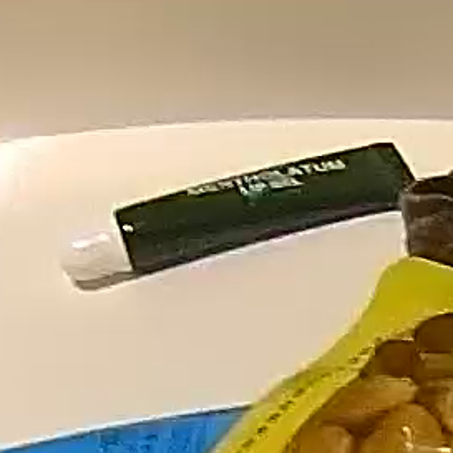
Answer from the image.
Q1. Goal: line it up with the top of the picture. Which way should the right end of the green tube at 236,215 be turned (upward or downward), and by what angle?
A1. turn it downward by 16 degrees

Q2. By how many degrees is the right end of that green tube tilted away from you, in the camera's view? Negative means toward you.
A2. 4

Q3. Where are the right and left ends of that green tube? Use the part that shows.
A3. 411,169 and 65,271

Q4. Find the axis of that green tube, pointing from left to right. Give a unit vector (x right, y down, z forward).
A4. (0.95, -0.30, 0.06)

